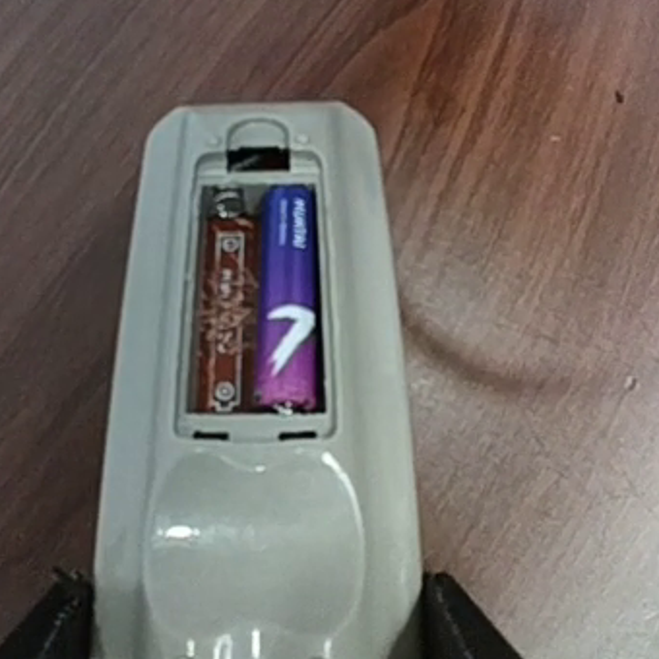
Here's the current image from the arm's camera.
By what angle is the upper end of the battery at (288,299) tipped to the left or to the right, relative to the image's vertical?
0 deg
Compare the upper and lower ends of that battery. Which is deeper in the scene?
the upper end
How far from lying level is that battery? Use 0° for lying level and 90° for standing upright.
12 deg
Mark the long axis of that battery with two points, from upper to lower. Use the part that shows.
(287,185) and (288,413)
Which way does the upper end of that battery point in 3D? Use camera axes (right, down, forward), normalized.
(-0.03, -0.89, 0.45)
